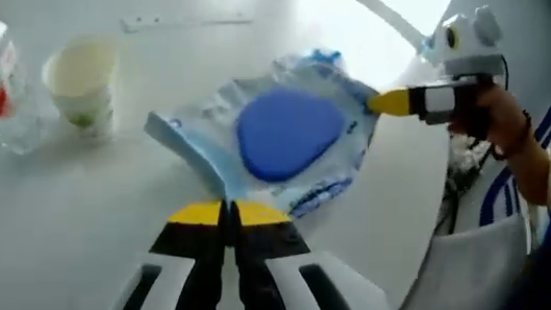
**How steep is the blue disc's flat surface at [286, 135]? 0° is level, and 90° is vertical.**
9 deg

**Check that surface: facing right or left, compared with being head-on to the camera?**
right

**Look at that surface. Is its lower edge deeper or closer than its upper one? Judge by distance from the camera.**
closer

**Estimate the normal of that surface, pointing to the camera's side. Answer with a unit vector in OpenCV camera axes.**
(0.29, -0.44, -0.85)

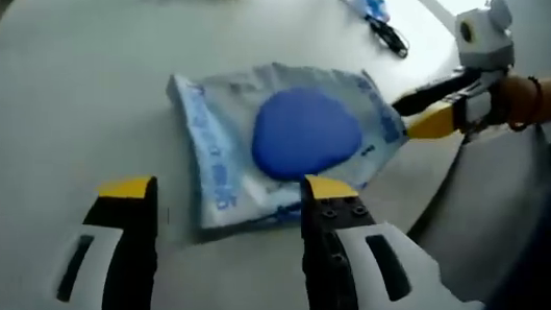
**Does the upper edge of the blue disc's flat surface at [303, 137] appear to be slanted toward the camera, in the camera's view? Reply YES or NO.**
NO

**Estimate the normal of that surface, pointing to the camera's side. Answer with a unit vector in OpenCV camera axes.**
(0.43, -0.31, -0.85)

